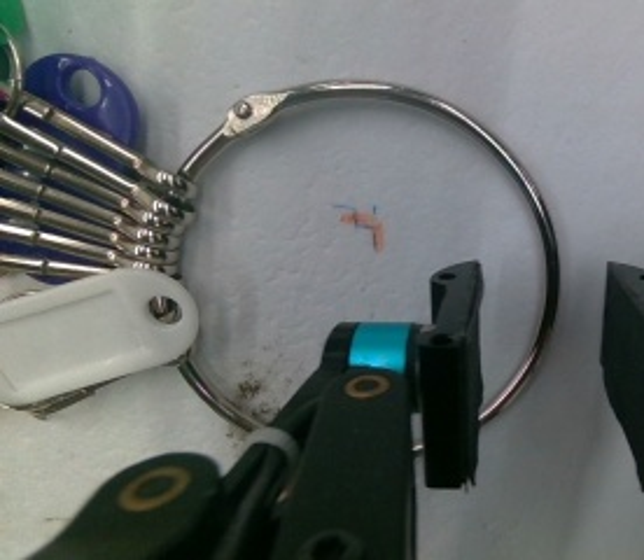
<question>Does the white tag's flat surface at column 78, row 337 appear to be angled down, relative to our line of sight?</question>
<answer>Yes</answer>
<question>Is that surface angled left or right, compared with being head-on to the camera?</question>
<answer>Left</answer>
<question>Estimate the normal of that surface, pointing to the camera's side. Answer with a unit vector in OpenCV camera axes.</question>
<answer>(-0.20, 0.35, -0.91)</answer>
